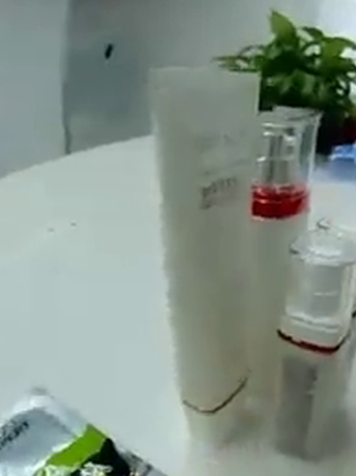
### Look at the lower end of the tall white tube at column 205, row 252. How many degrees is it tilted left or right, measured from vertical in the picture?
right by 1 deg

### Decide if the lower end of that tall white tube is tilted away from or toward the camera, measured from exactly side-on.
away

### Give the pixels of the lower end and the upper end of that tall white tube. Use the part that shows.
column 216, row 442 and column 212, row 65

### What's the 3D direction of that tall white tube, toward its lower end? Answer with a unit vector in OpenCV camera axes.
x=0.06, y=0.93, z=0.37

